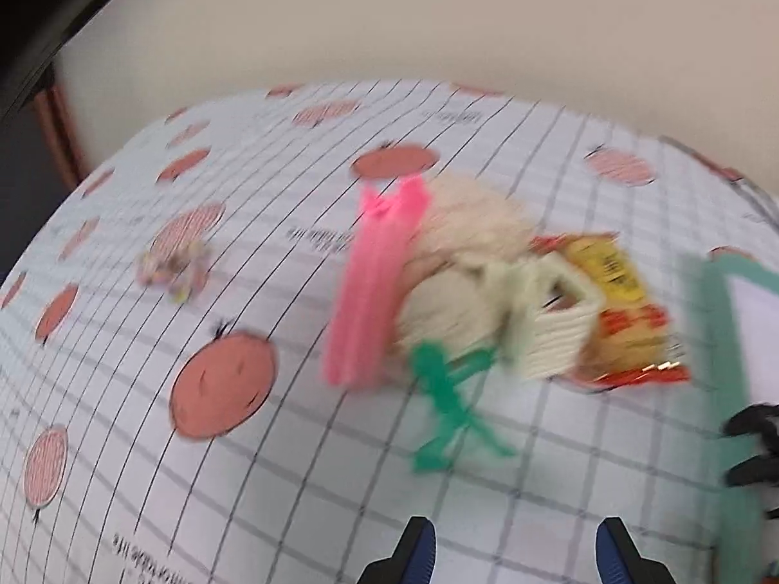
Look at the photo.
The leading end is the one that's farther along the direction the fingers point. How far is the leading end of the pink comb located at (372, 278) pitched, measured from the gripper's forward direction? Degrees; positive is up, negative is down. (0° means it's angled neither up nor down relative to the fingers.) 69
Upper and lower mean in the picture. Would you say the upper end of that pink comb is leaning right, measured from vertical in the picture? yes
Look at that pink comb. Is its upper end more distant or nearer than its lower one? more distant
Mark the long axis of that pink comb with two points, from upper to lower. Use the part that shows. (404, 171) and (348, 387)
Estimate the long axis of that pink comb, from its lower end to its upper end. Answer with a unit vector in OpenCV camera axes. [0.19, -0.90, 0.38]
